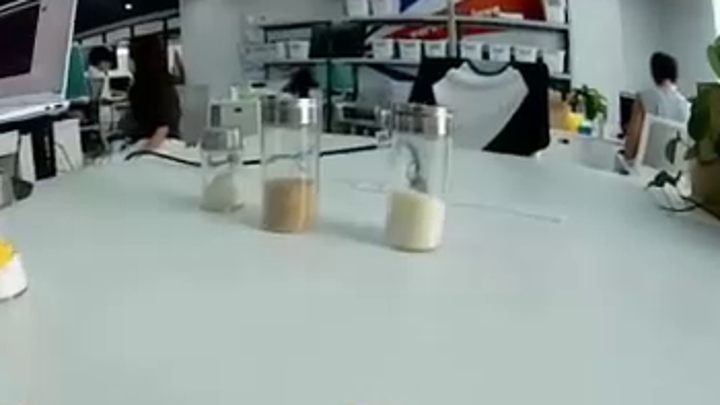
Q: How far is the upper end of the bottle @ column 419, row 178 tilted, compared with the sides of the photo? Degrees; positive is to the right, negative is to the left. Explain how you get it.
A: Ends: upper column 423, row 105; lower column 411, row 251
Result: 5
